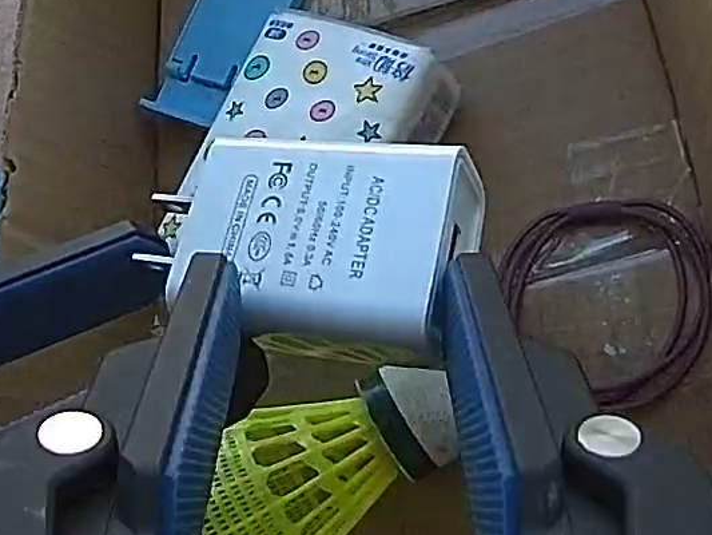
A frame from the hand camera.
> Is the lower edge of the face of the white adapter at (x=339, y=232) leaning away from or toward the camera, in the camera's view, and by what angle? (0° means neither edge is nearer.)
27° toward the camera
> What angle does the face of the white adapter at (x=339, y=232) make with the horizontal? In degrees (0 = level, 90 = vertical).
13°
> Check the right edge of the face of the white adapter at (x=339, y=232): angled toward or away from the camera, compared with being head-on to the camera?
toward the camera
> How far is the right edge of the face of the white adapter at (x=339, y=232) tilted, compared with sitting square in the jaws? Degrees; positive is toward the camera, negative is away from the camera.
16
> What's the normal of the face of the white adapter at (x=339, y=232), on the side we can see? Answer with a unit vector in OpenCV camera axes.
x=-0.25, y=-0.40, z=-0.88
